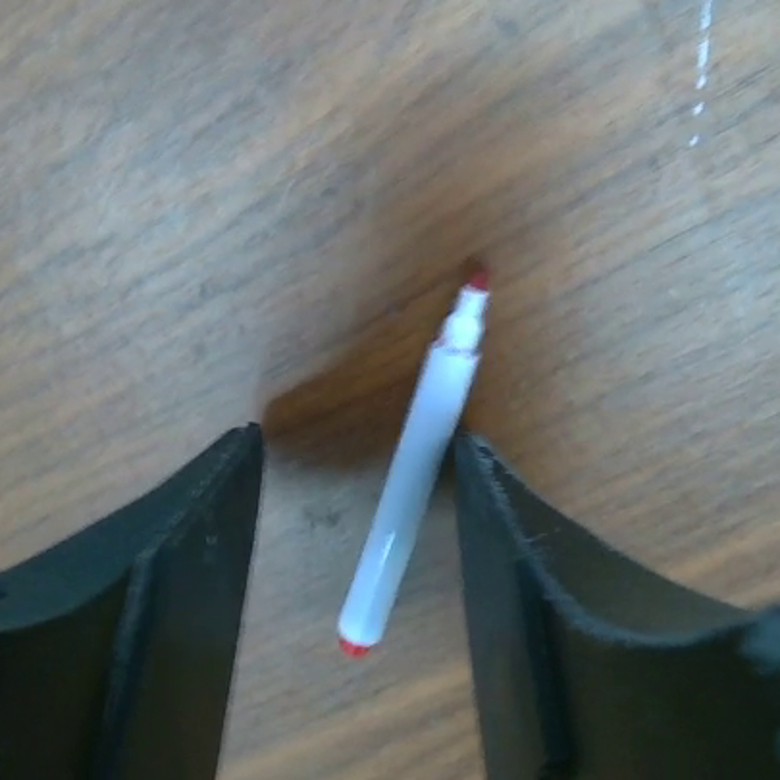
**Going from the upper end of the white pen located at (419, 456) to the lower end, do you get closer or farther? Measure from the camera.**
Farther

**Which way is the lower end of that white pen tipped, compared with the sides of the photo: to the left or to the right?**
Left

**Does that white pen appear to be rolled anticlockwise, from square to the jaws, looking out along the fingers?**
No

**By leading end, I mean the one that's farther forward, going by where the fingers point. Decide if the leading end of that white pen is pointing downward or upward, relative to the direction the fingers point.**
Up

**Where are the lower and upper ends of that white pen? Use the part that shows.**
(348, 654) and (484, 271)

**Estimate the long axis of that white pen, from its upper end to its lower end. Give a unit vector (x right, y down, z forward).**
[-0.30, 0.90, 0.33]

